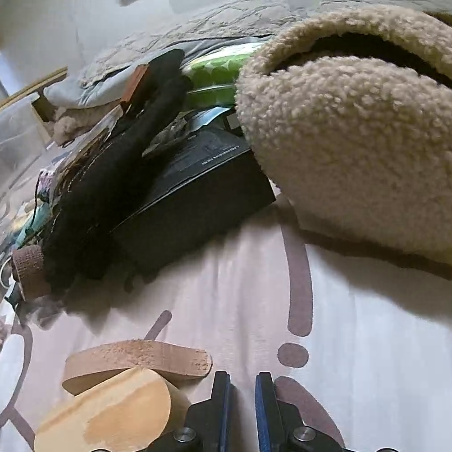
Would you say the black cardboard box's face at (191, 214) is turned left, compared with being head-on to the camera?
no
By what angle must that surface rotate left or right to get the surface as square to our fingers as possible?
turn it left by 25 deg
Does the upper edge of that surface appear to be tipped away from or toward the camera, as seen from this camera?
toward the camera
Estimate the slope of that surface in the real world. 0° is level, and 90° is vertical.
86 deg
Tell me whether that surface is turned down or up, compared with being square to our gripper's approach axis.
down
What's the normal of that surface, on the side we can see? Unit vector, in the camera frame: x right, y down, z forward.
x=0.33, y=0.45, z=-0.83
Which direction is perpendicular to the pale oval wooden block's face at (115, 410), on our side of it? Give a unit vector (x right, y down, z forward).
x=-0.26, y=-0.82, z=-0.50
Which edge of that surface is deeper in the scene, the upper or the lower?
the upper edge
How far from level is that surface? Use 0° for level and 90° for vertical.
8 deg
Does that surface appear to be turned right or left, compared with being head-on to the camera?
left
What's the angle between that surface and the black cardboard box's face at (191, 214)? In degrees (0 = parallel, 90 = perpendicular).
88 deg
